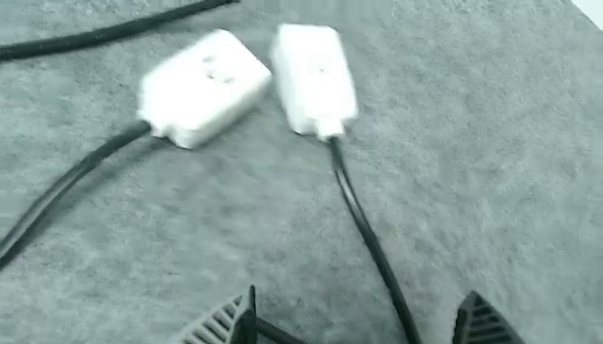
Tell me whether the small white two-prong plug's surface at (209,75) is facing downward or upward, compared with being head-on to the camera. upward
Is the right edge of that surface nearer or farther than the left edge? farther
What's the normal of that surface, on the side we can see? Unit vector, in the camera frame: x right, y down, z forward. (0.40, -0.42, -0.81)
